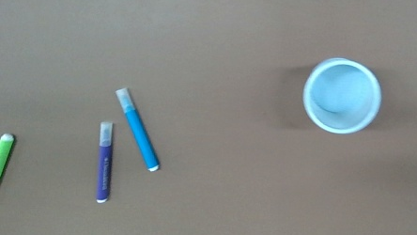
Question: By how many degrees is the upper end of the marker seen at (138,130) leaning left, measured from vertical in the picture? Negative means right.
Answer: 23

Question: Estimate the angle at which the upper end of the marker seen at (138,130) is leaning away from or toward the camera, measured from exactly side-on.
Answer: toward by 4°

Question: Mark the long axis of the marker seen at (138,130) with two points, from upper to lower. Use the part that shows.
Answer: (121,89) and (155,170)

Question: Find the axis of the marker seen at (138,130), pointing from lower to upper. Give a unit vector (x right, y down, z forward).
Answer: x=-0.34, y=-0.93, z=-0.10

